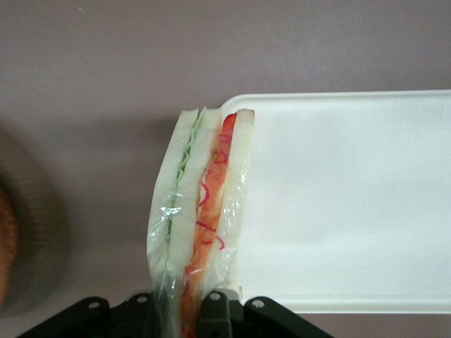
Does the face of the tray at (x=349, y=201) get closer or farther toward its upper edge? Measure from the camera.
closer

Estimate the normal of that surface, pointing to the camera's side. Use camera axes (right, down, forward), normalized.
x=-0.02, y=0.24, z=-0.97

